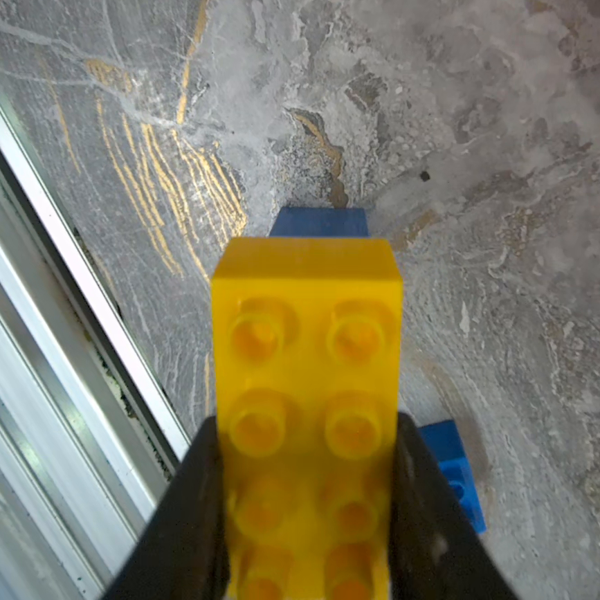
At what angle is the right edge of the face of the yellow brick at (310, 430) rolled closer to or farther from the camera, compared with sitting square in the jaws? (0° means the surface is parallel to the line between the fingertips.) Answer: 0°
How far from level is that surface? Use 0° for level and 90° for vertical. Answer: 6°
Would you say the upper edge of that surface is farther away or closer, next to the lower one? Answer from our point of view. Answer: Closer
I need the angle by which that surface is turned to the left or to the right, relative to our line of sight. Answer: Left by 1°
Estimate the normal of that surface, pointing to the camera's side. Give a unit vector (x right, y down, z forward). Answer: x=-0.04, y=0.34, z=-0.94
